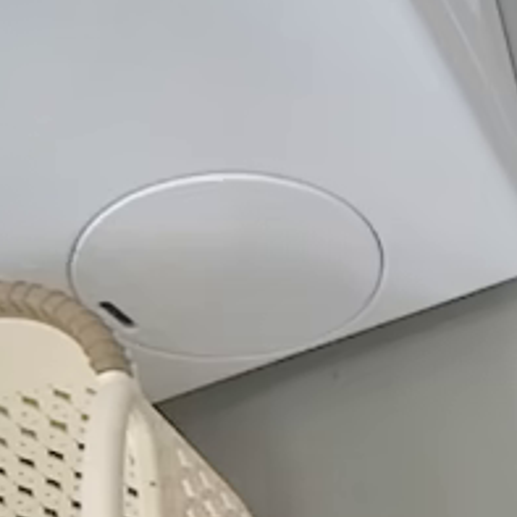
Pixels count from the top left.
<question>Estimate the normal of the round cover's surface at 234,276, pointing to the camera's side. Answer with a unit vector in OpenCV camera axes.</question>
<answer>x=0.08, y=0.77, z=-0.64</answer>
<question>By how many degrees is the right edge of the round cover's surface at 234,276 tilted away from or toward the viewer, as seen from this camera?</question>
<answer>6° away from the viewer</answer>
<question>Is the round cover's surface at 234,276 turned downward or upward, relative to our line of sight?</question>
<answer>downward</answer>
